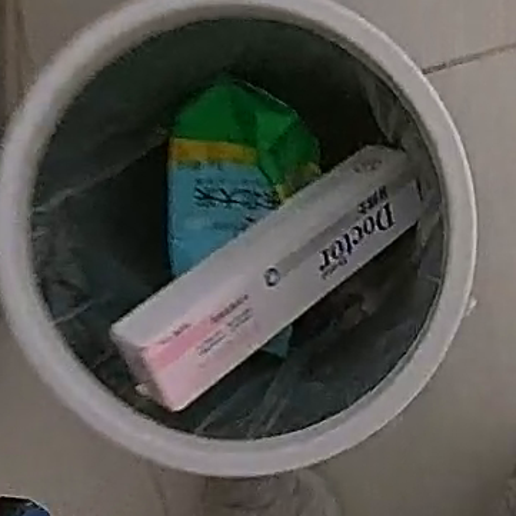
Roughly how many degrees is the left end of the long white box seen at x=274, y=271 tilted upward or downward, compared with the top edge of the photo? 38° downward
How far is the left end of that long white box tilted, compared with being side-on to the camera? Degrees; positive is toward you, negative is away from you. 23
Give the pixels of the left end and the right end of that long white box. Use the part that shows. x=134, y=380 and x=415, y=163
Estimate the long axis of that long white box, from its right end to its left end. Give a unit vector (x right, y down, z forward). [-0.74, 0.56, -0.37]
